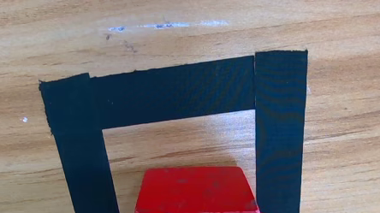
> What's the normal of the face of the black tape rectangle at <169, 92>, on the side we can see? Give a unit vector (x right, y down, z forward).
[0.06, 0.15, -0.99]
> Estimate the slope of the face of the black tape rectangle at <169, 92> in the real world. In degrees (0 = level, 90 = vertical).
0°
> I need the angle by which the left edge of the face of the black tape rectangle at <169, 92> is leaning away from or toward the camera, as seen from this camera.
0°
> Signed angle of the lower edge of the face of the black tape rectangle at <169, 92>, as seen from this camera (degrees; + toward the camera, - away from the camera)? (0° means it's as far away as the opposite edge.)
-6
